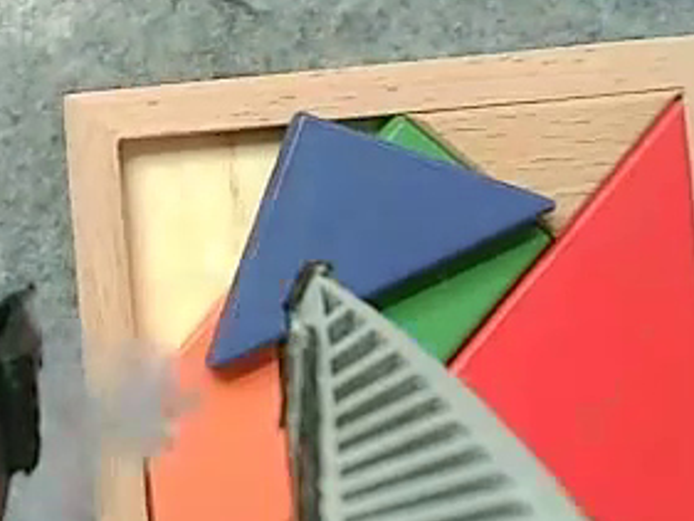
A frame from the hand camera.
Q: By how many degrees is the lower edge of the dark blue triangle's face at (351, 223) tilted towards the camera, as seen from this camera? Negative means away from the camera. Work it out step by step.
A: Normal (right, down, forward): (0.12, -0.02, -0.99)
Result: 3
